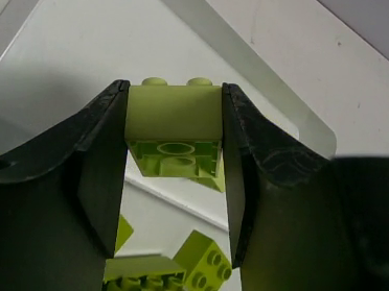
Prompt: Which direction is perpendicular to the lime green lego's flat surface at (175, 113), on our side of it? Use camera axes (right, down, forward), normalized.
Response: (0.03, -0.23, -0.97)

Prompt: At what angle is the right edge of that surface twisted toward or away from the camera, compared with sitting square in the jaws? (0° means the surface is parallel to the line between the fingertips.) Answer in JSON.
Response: {"direction": "away", "degrees": 2}

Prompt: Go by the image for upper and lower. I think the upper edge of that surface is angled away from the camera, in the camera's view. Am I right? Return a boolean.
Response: true

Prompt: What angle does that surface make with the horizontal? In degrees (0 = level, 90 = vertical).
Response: 49 degrees

